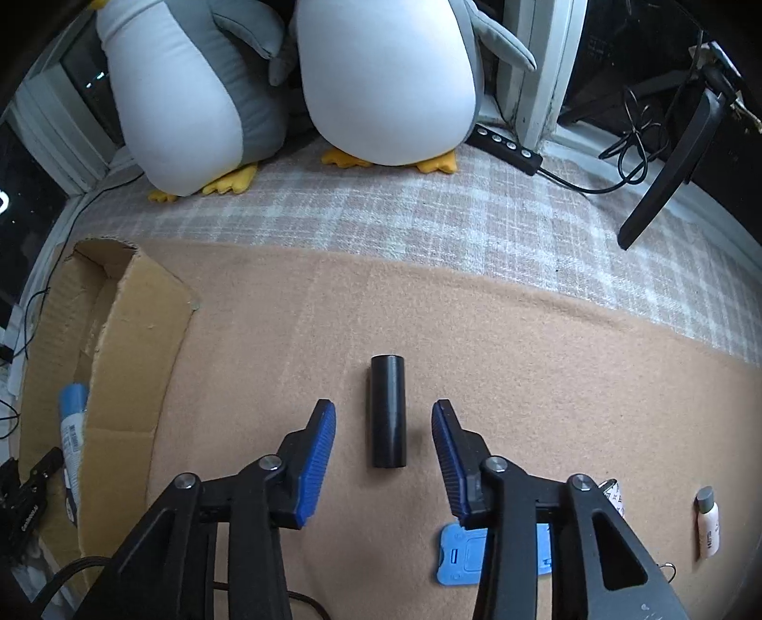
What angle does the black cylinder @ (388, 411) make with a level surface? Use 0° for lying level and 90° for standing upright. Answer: 1 degree.
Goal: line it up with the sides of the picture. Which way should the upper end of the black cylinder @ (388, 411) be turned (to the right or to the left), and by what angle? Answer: Turn it 2 degrees to the right.
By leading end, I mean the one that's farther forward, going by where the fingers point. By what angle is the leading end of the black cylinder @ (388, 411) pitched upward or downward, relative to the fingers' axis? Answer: 56 degrees upward.
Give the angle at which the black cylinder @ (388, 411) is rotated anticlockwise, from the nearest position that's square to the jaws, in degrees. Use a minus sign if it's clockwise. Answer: 2
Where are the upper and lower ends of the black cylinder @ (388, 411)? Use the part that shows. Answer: (385, 355) and (390, 468)
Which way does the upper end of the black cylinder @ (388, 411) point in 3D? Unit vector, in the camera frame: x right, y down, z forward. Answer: x=-0.03, y=-0.92, z=0.39
